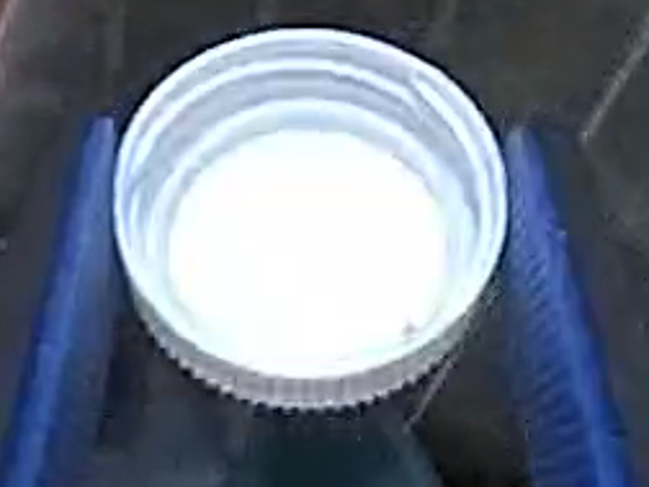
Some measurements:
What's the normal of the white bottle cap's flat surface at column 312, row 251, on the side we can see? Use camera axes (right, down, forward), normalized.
[0.12, -0.26, -0.96]

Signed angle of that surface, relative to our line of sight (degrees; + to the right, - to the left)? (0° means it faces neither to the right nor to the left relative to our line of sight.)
7

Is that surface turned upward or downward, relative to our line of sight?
Up

